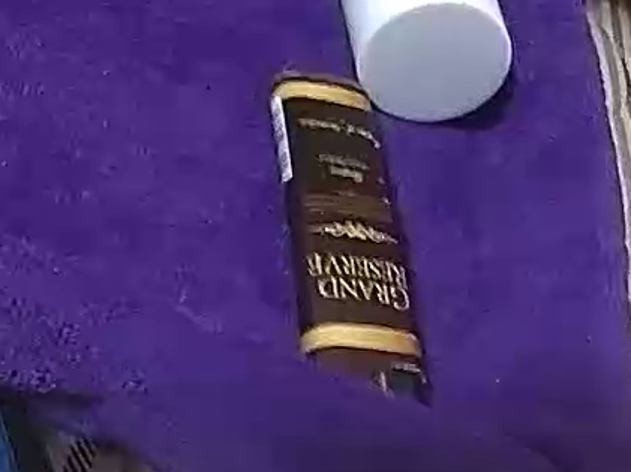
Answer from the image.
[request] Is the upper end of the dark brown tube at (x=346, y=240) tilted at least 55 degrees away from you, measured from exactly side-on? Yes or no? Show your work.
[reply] Ends: upper (x=309, y=71); lower (x=372, y=410)
Axis, lower to upper (right, down, forward): (-0.15, -0.82, 0.55)
Result: No
